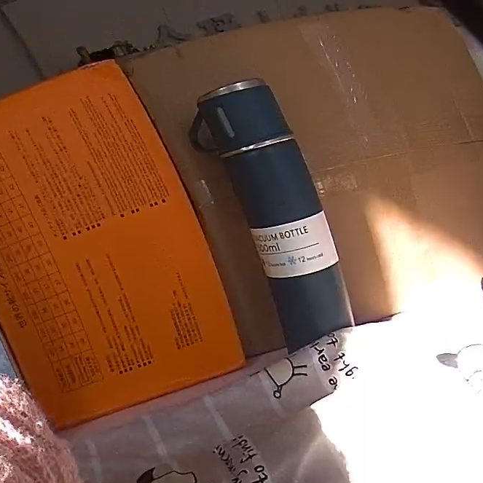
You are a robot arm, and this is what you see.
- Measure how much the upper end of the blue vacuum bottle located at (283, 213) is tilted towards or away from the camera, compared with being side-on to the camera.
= towards the camera by 7°
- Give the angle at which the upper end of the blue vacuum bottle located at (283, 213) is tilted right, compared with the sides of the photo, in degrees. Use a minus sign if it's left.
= -18
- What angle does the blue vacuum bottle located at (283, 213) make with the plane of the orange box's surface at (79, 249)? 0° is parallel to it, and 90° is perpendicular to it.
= 3°
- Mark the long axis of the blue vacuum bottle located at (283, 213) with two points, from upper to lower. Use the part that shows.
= (230, 84) and (317, 349)
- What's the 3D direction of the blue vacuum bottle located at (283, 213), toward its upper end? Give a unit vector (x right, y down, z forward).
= [-0.27, -0.95, -0.15]
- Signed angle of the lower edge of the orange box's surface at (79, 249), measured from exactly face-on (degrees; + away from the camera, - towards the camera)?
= 1
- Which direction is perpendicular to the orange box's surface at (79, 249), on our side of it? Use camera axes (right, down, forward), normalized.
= [0.30, 0.01, -0.95]
